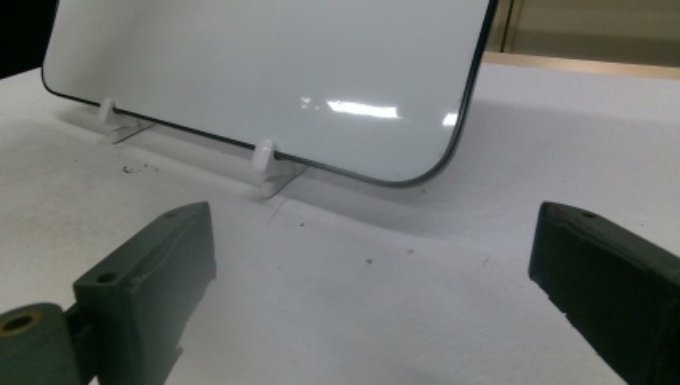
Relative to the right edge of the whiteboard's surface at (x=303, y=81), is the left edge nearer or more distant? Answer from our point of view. More distant.
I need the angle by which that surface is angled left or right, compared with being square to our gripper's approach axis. Left by 27 degrees.
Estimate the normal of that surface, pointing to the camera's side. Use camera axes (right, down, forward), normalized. (-0.42, -0.05, -0.91)
